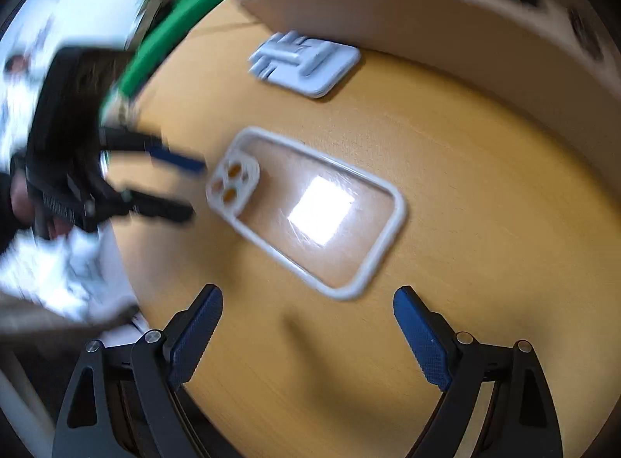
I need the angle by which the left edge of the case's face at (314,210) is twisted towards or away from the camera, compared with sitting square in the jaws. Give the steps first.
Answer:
Normal (right, down, forward): x=-0.39, y=-0.20, z=-0.90
Line between the fingertips: x=1.00, y=0.00, z=0.02
Result: 24 degrees away
